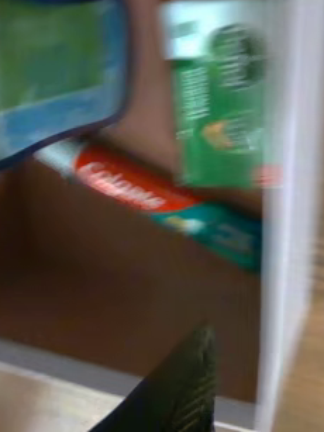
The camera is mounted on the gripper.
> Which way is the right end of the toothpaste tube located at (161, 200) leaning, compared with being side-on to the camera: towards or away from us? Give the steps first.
Ends: right (266, 255); left (44, 140)
Axis, left to right (right, down, forward): (0.87, 0.47, -0.16)
Result: towards
